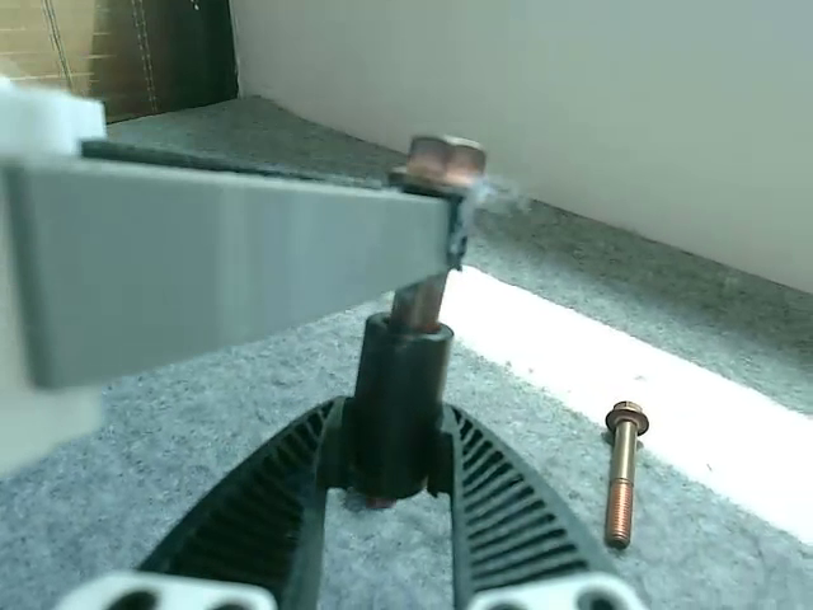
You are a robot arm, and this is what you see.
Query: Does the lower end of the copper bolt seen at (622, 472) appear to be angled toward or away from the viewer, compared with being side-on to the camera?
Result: toward
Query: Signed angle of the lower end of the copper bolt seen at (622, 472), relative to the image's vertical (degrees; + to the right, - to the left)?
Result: -4
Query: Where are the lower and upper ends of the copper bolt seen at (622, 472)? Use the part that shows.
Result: (616, 547) and (627, 401)
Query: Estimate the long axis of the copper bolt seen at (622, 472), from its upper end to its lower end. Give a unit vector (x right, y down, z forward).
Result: [-0.34, 0.60, -0.72]
